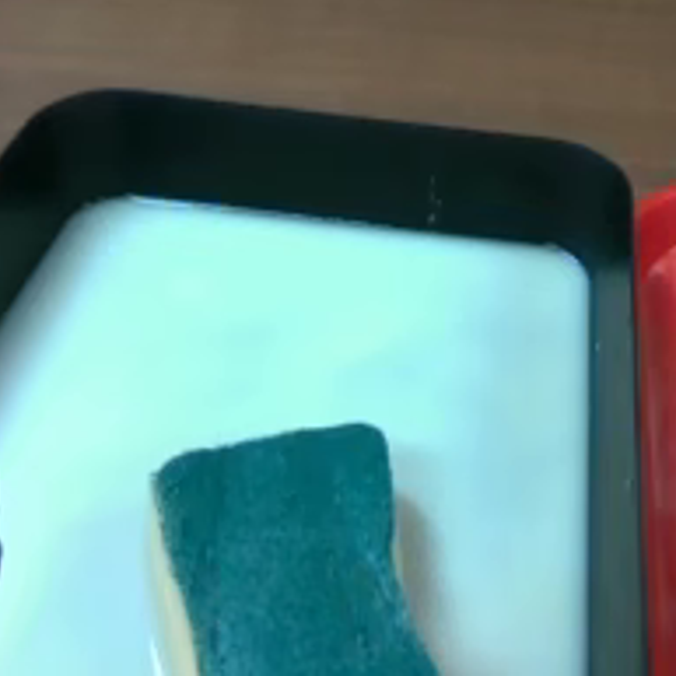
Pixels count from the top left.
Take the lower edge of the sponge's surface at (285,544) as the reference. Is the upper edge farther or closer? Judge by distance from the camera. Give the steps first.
Normal (right, down, forward): (0.00, -0.68, -0.73)
Result: Farther.
